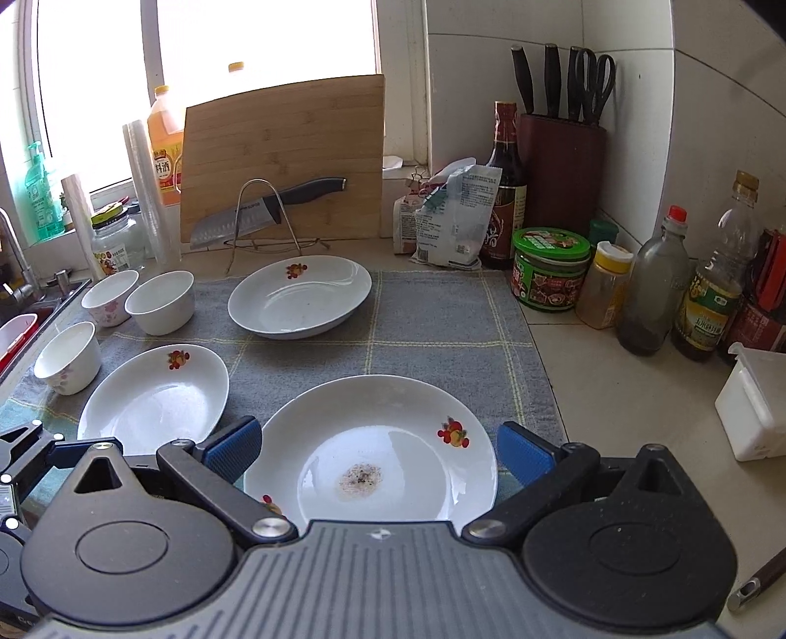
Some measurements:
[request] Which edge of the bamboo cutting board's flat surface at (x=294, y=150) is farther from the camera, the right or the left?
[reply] The left edge
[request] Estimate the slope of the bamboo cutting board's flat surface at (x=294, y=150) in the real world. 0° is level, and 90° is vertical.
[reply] 68°
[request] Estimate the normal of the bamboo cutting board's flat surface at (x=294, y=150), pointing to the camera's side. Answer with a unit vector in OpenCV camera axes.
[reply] [-0.15, 0.24, -0.96]
